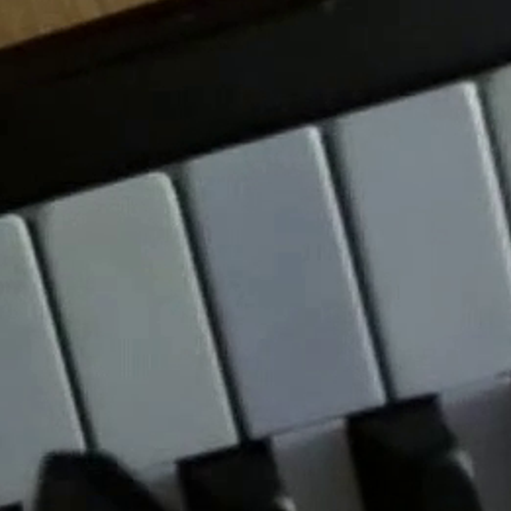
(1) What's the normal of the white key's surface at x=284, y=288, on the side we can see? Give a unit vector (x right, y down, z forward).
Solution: (0.40, 0.04, -0.92)
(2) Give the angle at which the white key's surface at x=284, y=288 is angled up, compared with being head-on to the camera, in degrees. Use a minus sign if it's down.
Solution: -4
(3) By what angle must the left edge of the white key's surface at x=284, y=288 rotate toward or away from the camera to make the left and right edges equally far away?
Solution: turn it away from the camera by 25 degrees
